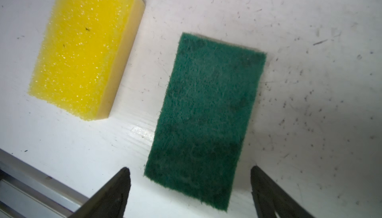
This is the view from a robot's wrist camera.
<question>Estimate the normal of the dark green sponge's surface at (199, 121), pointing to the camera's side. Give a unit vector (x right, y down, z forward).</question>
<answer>[-0.15, 0.03, -0.99]</answer>
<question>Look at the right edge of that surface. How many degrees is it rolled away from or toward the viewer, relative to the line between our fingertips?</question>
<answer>Toward by 9 deg</answer>
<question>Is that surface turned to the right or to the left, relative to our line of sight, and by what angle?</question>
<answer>Left by 5 deg</answer>
